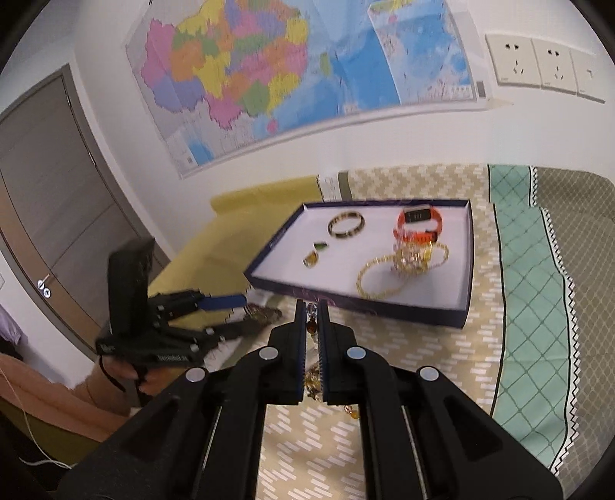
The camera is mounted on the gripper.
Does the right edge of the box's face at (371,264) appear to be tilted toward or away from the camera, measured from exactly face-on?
toward
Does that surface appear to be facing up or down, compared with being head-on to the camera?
up
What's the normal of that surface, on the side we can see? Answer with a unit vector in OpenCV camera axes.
[-0.38, -0.72, -0.59]
